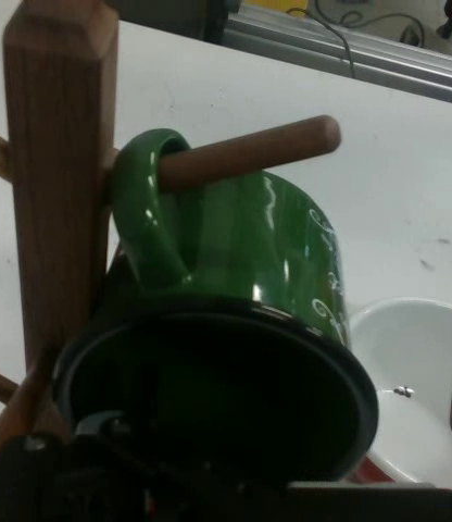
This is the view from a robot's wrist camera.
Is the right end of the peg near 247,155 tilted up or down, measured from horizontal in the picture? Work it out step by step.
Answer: Ends: right 340,131; left 157,177
Result: Up
